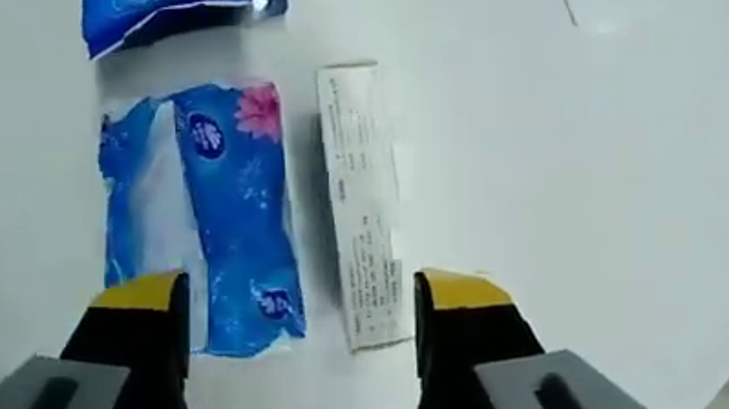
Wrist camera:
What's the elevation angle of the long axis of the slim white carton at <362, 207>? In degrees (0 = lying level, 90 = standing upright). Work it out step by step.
Ends: lower <374, 349>; upper <345, 63>
Axis, upper to lower (right, down, forward): (0.11, 0.99, 0.02)
Up: (0.15, 0.00, -0.99)
Result: 0°
